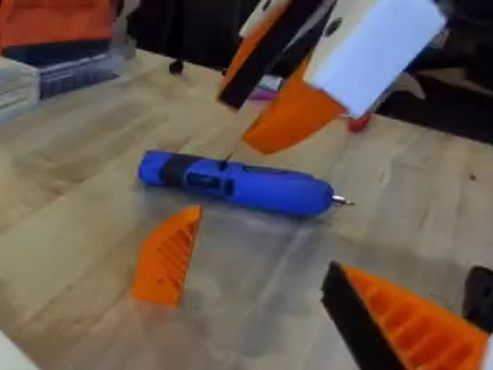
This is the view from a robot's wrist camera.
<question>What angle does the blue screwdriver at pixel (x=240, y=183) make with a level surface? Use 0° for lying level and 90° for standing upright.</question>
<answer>2 degrees</answer>
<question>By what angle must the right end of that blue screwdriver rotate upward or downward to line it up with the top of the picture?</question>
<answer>turn it 11 degrees up</answer>
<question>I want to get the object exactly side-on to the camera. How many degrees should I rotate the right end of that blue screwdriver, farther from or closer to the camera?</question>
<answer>0 degrees</answer>
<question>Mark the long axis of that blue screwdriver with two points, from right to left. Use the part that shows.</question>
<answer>(x=352, y=205) and (x=139, y=163)</answer>
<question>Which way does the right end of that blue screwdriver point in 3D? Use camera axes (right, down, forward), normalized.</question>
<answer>[0.97, 0.22, 0.02]</answer>
